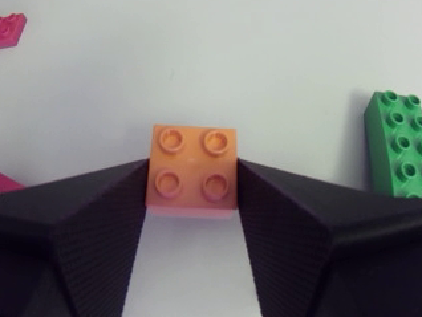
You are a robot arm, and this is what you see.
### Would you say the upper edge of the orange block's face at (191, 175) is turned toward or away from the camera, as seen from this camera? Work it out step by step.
Normal (right, down, forward): x=0.03, y=-0.20, z=-0.98
Result: Away from the camera

